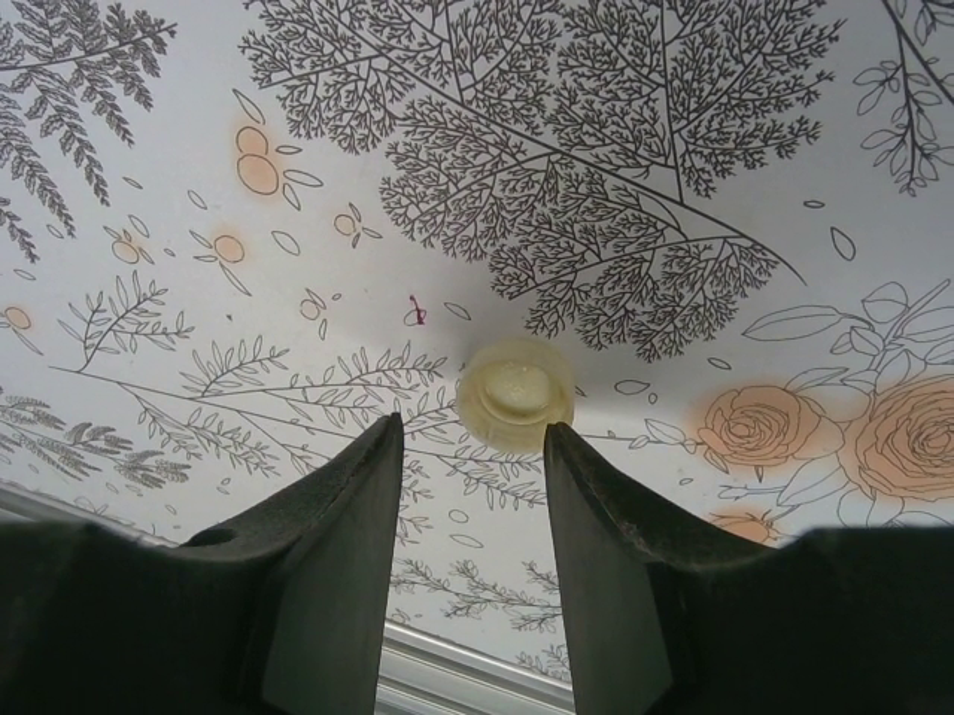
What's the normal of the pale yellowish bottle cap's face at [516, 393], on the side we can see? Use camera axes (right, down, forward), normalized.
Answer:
x=-0.17, y=0.31, z=-0.94
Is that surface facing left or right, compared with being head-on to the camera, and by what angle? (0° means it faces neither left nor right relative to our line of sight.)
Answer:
6° left.
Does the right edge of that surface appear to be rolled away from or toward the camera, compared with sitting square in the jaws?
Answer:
Toward.
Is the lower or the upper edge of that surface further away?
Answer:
Lower.
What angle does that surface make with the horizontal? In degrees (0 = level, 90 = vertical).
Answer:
13°.
